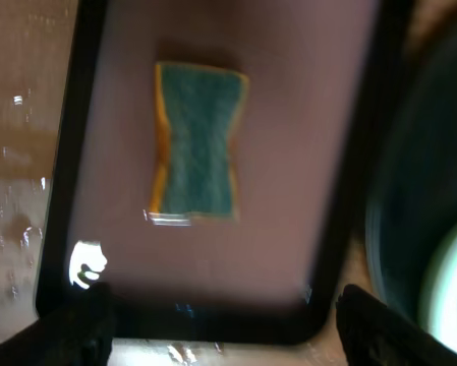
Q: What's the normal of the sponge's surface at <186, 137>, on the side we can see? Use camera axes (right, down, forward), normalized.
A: [0.18, 0.20, -0.96]
